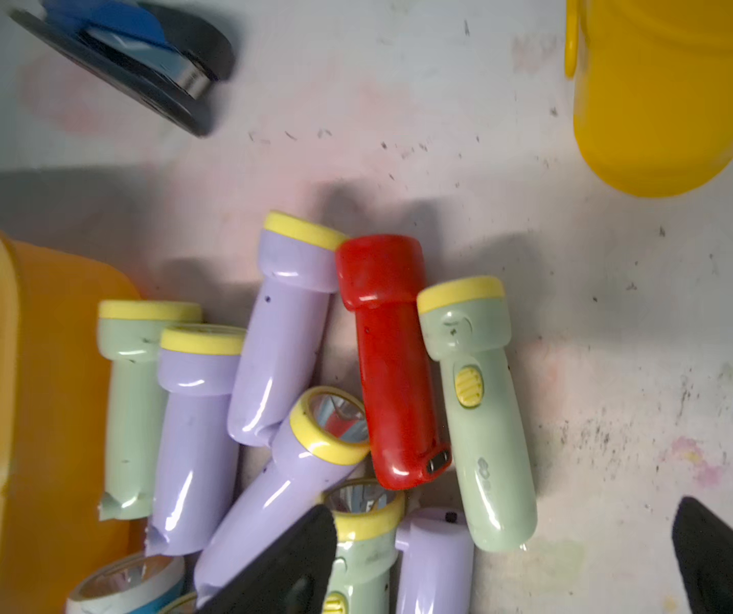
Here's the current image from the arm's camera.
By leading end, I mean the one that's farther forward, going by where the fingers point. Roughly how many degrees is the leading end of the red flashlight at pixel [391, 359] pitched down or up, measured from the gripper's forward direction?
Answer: 61° up
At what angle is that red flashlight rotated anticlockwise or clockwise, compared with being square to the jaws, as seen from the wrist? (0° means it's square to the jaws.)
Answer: 12° anticlockwise
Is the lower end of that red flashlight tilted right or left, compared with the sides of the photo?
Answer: right
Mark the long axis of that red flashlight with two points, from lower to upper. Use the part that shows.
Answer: [411, 487] and [372, 235]
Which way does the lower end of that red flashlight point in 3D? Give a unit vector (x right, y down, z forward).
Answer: x=0.14, y=0.98, z=-0.13
